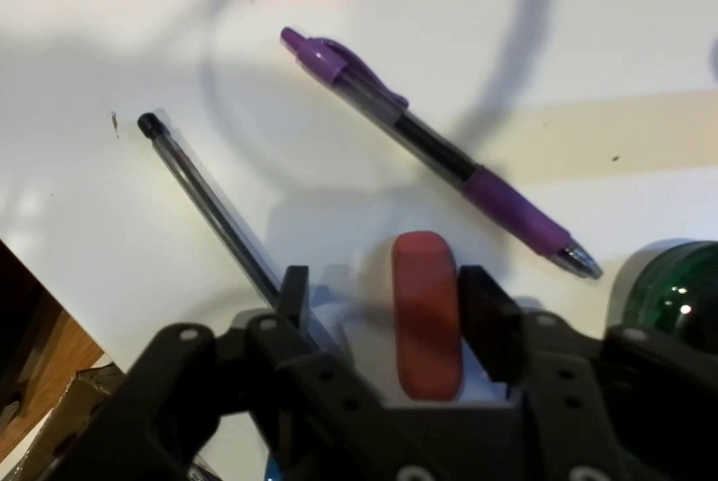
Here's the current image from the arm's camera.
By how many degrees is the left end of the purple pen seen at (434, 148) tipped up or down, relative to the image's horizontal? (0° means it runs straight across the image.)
39° up.
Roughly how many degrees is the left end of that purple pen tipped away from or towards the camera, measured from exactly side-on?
4° away.
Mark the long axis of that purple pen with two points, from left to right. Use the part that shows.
(285, 26) and (595, 280)
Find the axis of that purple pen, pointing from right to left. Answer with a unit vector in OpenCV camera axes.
x=-0.75, y=-0.66, z=0.05
